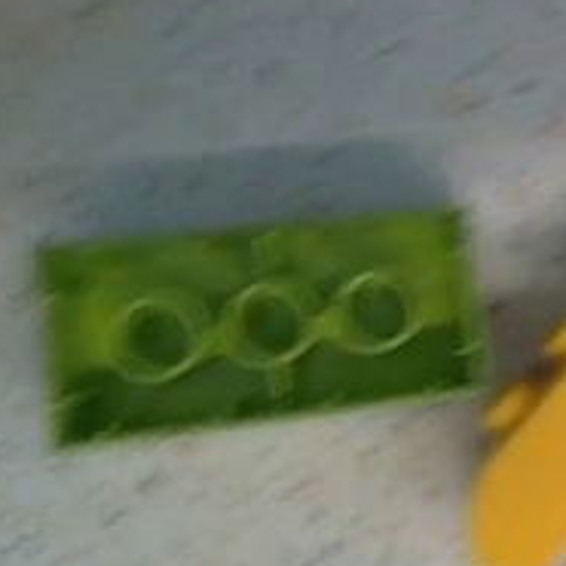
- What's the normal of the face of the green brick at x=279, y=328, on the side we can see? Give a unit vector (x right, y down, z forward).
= (-0.13, 0.01, -0.99)
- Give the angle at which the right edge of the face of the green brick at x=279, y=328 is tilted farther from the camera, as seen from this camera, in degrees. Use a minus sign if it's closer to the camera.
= -8
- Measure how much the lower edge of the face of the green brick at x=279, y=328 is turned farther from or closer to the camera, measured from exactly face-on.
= Farther by 3 degrees.
